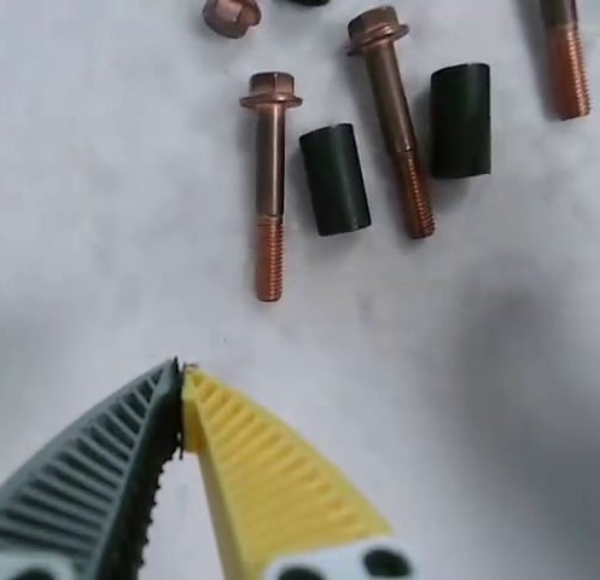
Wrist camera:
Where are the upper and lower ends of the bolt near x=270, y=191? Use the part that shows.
x=271, y=72 and x=268, y=301

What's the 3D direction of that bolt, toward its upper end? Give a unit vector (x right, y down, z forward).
[0.02, -0.98, -0.20]

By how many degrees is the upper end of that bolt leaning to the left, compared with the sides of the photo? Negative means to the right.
-1

